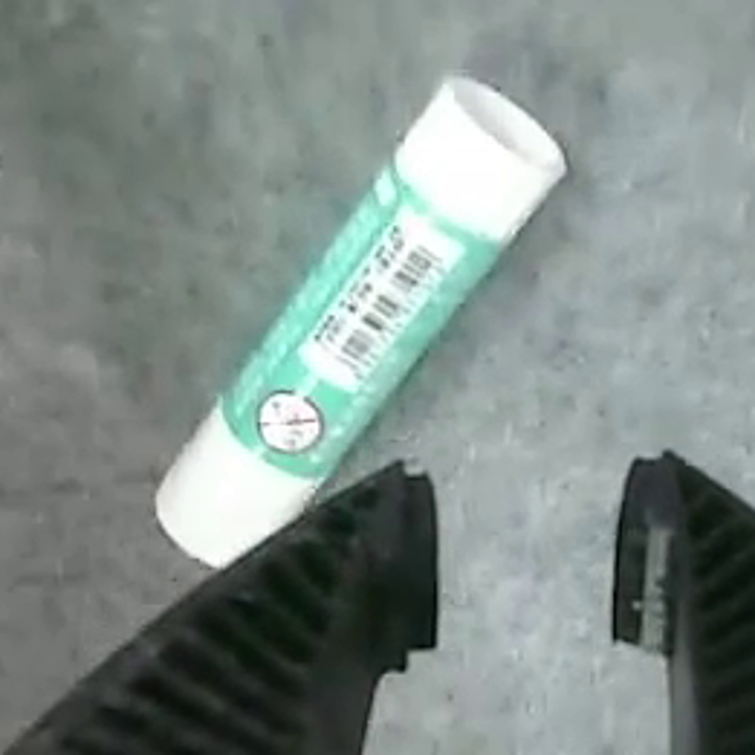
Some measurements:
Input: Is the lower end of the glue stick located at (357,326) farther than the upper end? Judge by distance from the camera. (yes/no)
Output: yes
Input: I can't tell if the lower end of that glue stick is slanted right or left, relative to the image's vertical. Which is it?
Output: left
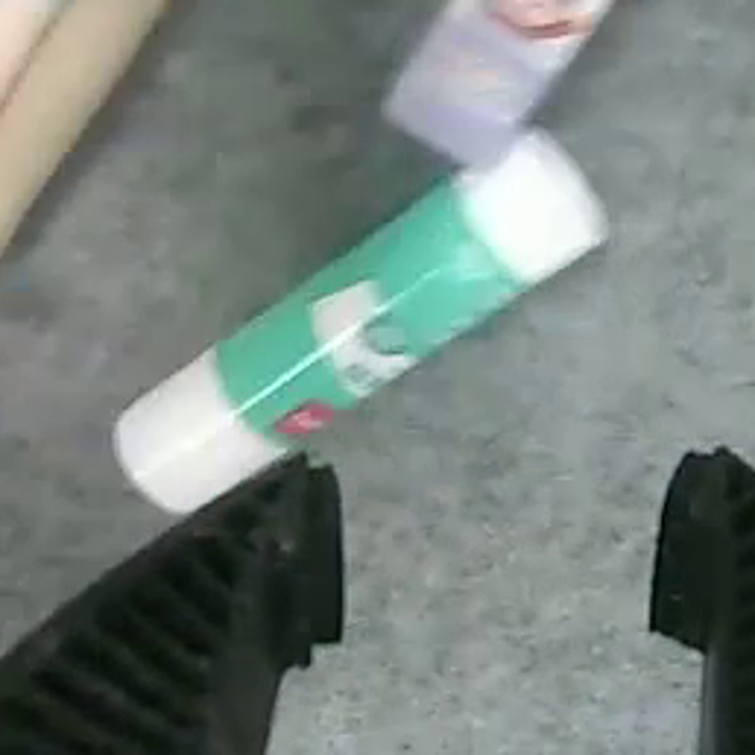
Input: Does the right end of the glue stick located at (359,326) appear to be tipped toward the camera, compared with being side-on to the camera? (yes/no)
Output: yes
